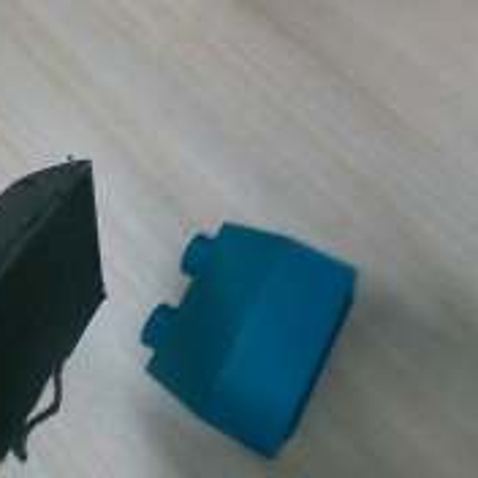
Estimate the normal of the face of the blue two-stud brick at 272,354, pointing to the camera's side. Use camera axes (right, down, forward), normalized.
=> (-0.20, -0.24, -0.95)
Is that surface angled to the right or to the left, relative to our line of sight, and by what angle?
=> 8 degrees left
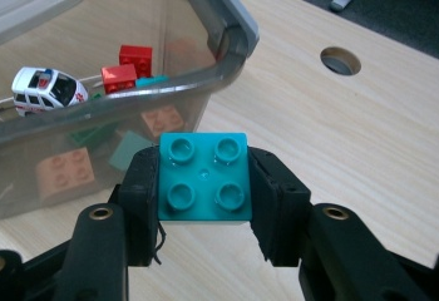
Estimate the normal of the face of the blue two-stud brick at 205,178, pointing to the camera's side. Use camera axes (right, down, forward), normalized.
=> (0.10, -0.38, -0.92)
